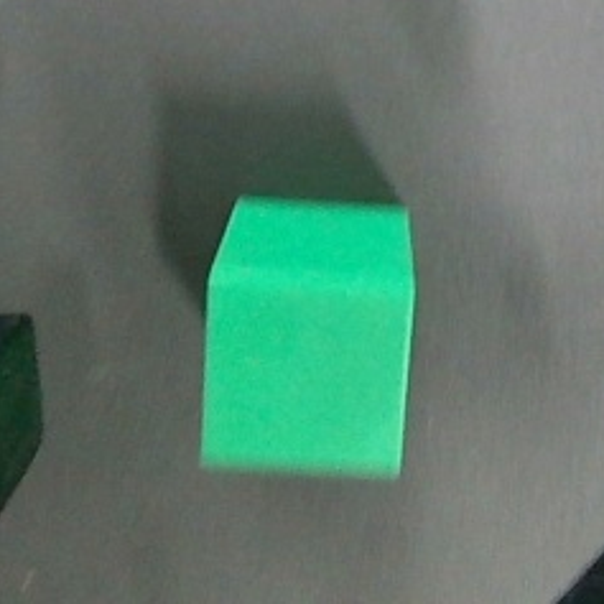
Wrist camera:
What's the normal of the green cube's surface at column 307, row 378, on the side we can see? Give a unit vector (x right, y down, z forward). [-0.09, 0.43, -0.90]
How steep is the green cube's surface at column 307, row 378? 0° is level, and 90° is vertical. 2 deg
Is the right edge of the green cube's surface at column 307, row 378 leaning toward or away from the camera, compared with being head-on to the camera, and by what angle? 5 deg toward
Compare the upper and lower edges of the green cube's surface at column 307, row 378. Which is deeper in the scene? Lower
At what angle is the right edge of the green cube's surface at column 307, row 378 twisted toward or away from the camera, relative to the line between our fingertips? 0 deg
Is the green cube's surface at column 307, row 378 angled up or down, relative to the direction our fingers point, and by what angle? 4 deg down
